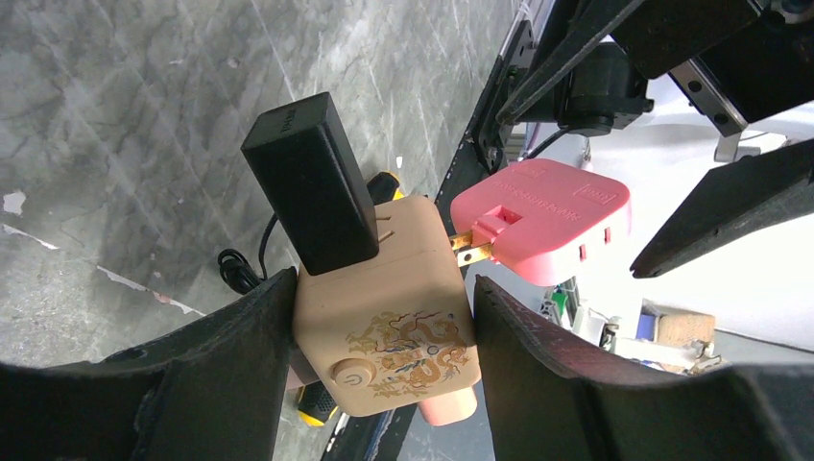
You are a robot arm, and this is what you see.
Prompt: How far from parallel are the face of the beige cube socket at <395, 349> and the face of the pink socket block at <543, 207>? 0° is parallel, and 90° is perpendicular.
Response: 84 degrees

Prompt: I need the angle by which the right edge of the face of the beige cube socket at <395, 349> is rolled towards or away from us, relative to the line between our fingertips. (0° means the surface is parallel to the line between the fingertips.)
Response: Away from us by 5 degrees

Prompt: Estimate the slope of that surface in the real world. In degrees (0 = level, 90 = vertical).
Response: 52 degrees

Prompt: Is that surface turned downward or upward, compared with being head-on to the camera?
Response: Downward

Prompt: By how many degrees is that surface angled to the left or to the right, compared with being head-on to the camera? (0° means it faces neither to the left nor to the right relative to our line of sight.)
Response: To the right by 5 degrees

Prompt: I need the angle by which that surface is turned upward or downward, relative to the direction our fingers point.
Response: Upward by 23 degrees

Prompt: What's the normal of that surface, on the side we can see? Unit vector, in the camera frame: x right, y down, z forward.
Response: [0.08, 0.46, -0.89]

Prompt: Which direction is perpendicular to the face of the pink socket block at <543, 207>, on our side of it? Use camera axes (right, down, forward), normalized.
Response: [-0.31, -0.78, -0.55]

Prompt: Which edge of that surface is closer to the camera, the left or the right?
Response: The right edge

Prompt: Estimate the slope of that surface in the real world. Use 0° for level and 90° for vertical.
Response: 86 degrees

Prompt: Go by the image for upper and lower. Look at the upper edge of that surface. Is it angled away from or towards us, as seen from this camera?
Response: Away from us

